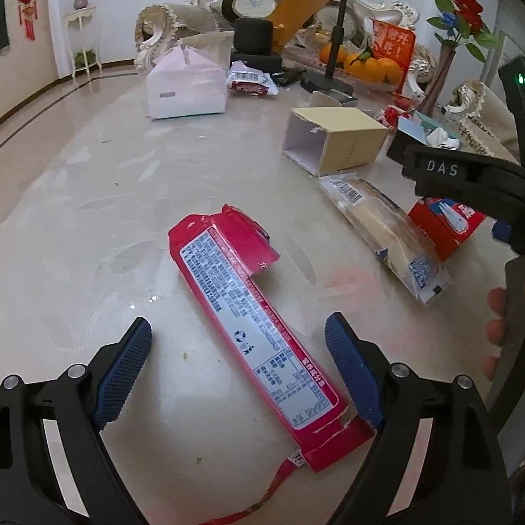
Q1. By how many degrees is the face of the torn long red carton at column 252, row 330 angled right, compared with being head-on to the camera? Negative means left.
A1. -11

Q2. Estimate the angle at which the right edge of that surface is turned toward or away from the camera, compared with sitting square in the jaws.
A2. 16 degrees toward the camera

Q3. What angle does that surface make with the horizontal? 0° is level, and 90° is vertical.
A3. 25 degrees

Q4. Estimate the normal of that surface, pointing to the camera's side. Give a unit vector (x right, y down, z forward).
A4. x=-0.16, y=-0.28, z=-0.95

